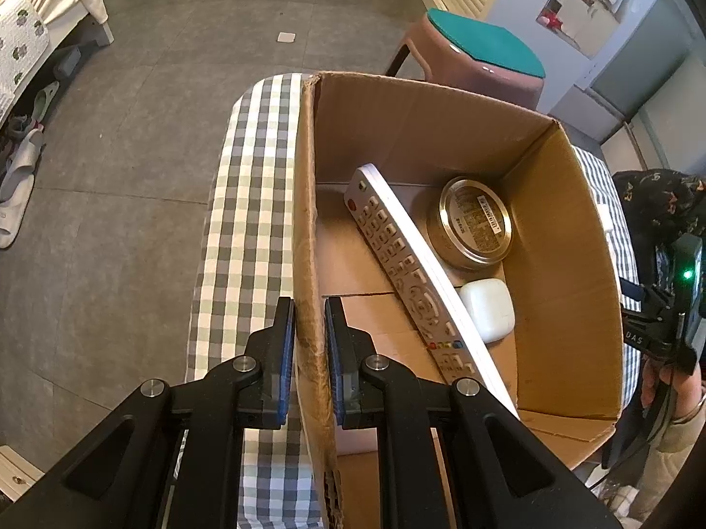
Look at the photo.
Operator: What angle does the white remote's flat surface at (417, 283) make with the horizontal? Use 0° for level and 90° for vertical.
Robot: 82 deg
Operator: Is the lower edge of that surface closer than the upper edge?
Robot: no
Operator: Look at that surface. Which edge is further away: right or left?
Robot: the left edge
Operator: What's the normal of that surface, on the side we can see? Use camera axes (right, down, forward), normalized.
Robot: (-0.80, 0.40, -0.44)
